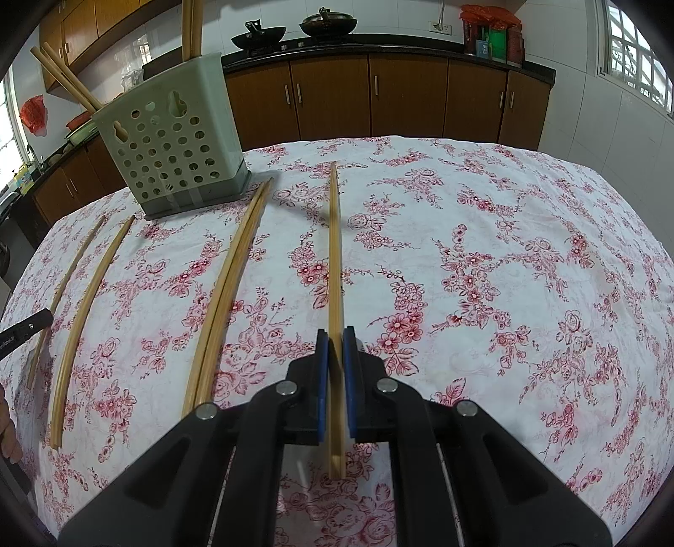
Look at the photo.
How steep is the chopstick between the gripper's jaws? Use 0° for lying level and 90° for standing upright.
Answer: 0 deg.
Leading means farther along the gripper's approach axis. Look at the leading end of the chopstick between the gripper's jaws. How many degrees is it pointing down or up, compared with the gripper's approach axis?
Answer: 35 deg up.
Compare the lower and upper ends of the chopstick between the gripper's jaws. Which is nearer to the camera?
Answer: Lower.
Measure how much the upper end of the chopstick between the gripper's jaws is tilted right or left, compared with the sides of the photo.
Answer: 1 deg left.
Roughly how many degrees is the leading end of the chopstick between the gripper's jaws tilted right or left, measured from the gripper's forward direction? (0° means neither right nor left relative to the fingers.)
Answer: 0 deg.
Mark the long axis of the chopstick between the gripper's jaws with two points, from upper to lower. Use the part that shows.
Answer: (334, 162) and (337, 479)
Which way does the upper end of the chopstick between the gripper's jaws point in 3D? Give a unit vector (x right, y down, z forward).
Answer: x=-0.01, y=-0.76, z=0.65
